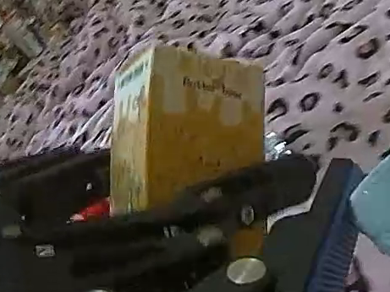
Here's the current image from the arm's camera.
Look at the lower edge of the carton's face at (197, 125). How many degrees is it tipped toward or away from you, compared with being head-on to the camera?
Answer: 9° toward
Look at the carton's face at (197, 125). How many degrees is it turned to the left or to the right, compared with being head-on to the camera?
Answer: 26° right
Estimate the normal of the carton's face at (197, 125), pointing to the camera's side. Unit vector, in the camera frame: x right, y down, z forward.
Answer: [0.43, -0.11, -0.90]
